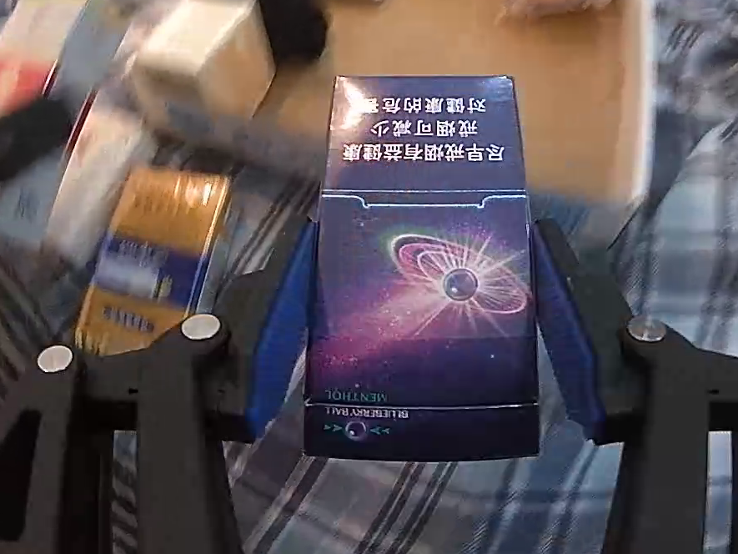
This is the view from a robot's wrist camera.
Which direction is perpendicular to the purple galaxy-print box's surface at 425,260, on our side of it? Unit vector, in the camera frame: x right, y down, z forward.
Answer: [-0.11, -0.24, -0.96]
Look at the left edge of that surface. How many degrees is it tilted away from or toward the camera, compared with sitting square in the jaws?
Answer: 2 degrees away from the camera.
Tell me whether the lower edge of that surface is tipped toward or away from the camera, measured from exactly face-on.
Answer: Toward the camera.
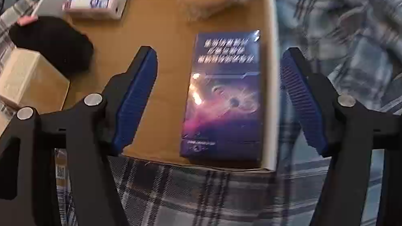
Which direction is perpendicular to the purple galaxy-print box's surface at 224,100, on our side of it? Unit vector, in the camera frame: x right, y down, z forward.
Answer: [-0.19, -0.25, -0.95]
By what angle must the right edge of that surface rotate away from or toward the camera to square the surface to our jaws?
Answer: Turn it 8 degrees away from the camera.
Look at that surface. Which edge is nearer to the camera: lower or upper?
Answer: The lower edge.
